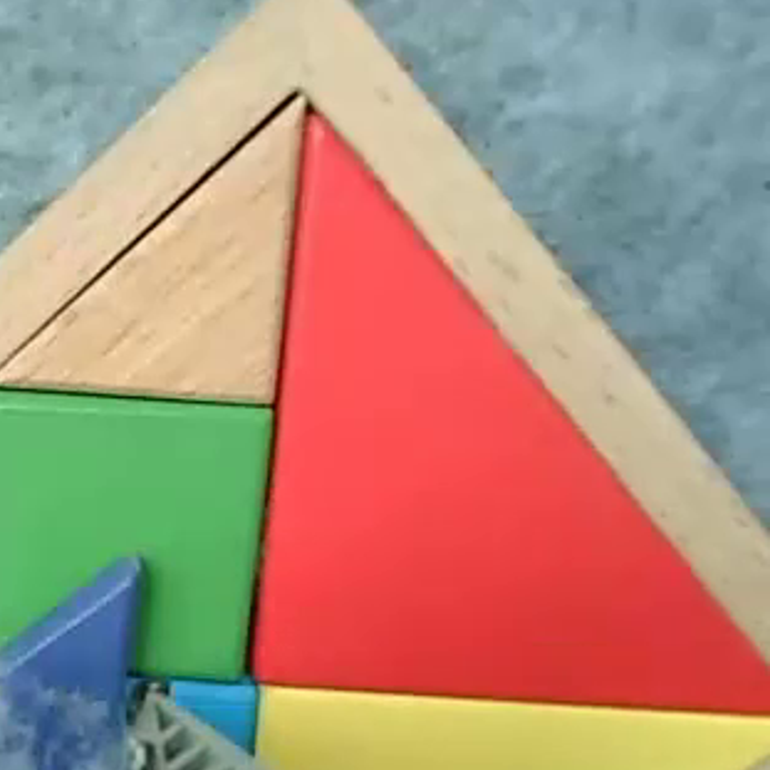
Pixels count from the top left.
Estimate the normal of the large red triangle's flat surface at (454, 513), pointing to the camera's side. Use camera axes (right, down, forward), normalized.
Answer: x=0.25, y=0.13, z=-0.96
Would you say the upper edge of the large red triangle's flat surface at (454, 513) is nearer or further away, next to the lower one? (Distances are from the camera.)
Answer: Nearer
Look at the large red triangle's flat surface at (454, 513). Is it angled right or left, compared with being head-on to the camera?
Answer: Right
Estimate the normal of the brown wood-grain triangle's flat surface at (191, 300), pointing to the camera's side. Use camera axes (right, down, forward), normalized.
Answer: x=0.23, y=0.12, z=-0.96
